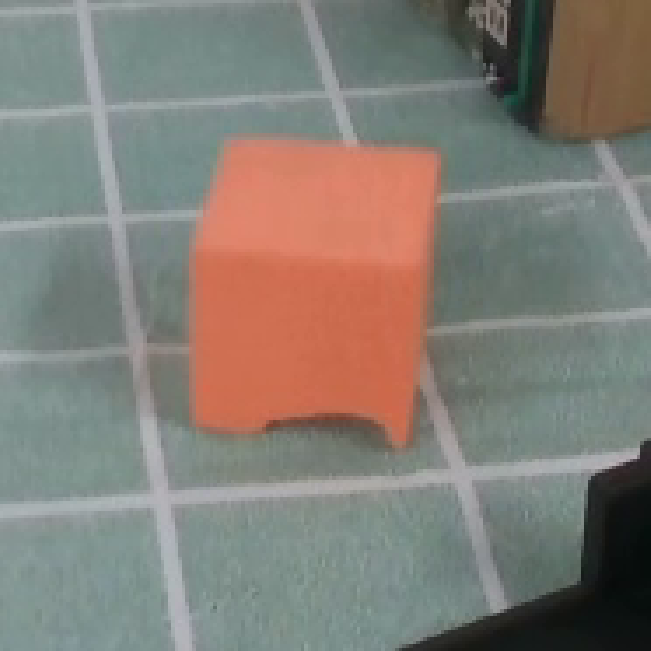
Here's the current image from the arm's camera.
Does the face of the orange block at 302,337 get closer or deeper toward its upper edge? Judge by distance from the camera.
Closer.
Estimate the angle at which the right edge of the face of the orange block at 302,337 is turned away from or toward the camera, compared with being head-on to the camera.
Toward by 6 degrees.
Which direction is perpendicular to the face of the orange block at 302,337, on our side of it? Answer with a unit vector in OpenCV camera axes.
x=-0.08, y=0.58, z=-0.81
